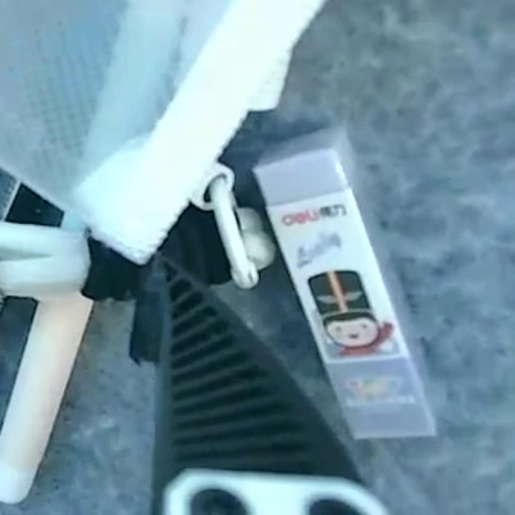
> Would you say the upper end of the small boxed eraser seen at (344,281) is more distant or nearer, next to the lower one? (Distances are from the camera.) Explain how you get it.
Ends: upper (293,140); lower (401,440)
Axis, lower to upper (right, down, forward): x=-0.30, y=-0.88, z=-0.36
Result: Nearer
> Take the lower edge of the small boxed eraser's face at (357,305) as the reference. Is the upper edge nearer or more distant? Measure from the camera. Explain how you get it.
Normal (right, down, forward): x=-0.21, y=0.44, z=-0.87
Result: Nearer
